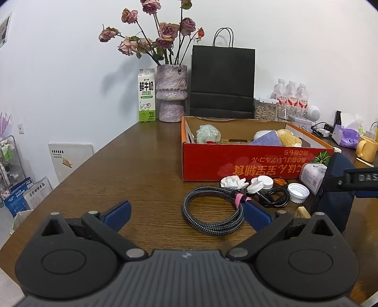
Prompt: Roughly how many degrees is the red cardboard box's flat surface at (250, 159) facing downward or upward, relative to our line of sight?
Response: Downward by 30 degrees.

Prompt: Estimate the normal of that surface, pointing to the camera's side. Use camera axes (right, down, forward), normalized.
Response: (0.03, 0.43, -0.90)

